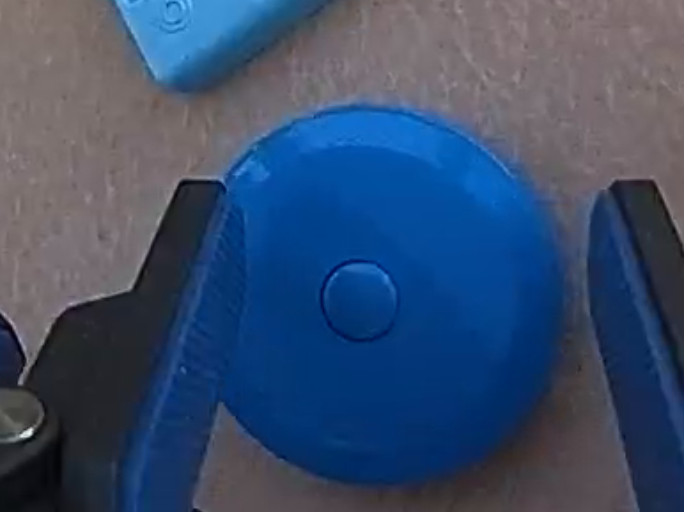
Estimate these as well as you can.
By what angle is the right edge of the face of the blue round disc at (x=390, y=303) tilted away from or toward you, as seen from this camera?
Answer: Toward by 16°.
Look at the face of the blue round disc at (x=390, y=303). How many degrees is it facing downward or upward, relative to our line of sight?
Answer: Down by 7°.
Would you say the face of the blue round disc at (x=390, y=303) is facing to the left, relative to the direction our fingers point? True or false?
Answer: True.
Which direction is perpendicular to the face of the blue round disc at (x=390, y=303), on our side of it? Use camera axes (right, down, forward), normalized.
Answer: [-0.32, 0.07, -0.94]
